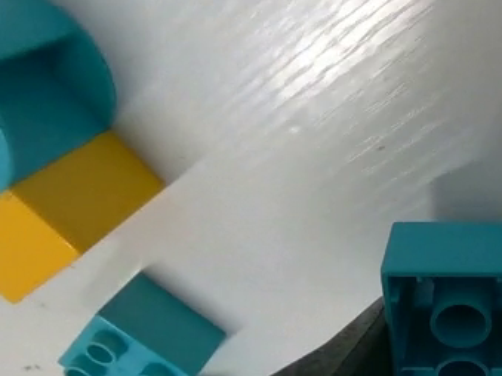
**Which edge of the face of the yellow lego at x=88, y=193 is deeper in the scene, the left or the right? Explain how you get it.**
Normal (right, down, forward): (0.63, -0.37, -0.68)
Result: The right edge.

